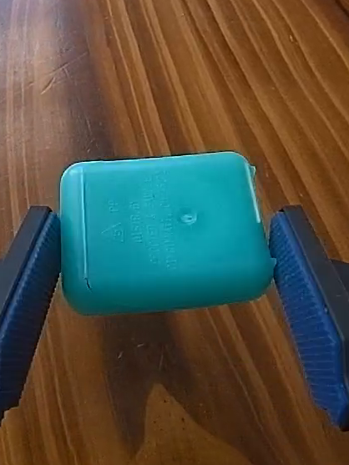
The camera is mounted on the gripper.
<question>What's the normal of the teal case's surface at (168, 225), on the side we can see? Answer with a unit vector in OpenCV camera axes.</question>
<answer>[0.05, -0.33, -0.94]</answer>
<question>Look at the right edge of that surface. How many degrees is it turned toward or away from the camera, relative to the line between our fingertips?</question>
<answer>0°</answer>
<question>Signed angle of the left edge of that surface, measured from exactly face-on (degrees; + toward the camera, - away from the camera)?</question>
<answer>2</answer>
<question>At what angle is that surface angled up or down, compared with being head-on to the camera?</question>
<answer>up by 20°</answer>
